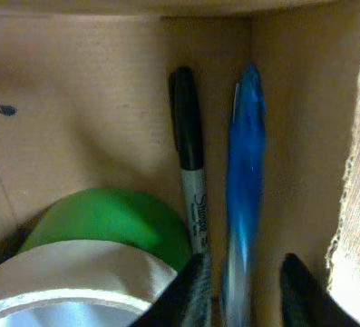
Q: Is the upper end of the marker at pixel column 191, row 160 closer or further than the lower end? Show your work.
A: Ends: upper column 180, row 66; lower column 201, row 252
Axis, lower to upper (right, down, forward): x=-0.12, y=-0.91, z=-0.39
Result: Closer.
